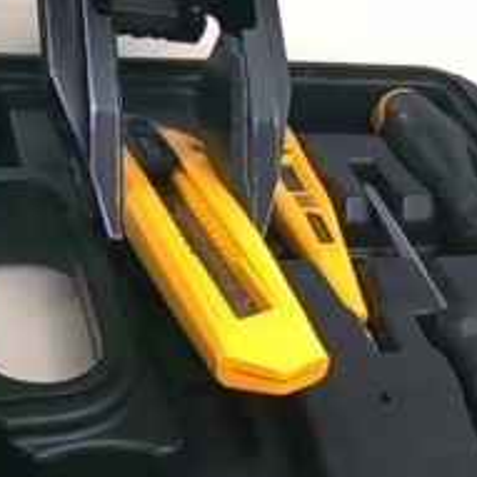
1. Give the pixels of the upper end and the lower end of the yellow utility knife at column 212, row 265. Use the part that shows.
column 125, row 123 and column 292, row 397
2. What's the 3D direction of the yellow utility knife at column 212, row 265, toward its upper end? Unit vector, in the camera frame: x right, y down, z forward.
(-0.31, -0.45, 0.84)
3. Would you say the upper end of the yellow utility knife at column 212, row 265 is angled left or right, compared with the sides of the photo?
Left
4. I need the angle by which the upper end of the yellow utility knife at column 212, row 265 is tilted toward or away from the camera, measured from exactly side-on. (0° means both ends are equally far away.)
Away from the camera by 59°
